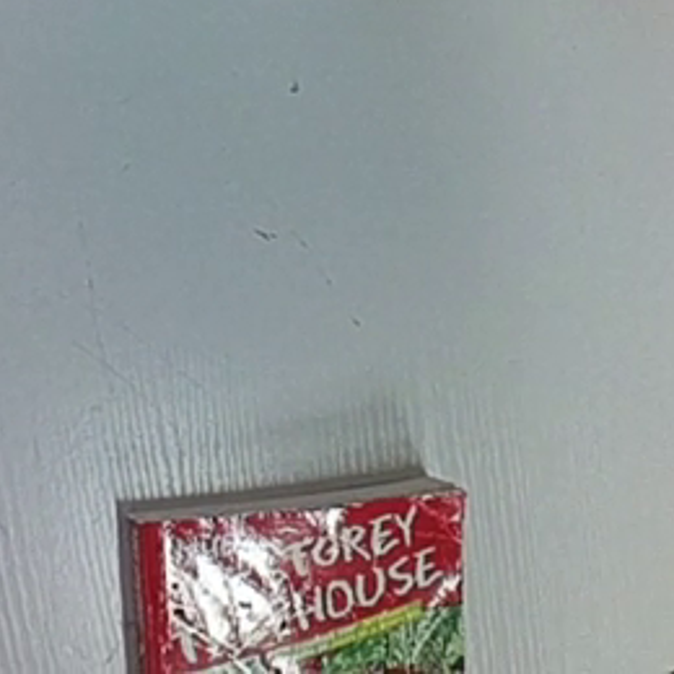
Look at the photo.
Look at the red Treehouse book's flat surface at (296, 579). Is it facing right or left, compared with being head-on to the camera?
Right
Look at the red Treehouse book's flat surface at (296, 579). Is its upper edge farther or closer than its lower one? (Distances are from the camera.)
Closer
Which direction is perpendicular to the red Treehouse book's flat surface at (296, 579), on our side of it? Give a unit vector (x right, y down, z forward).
[0.40, 0.08, -0.91]
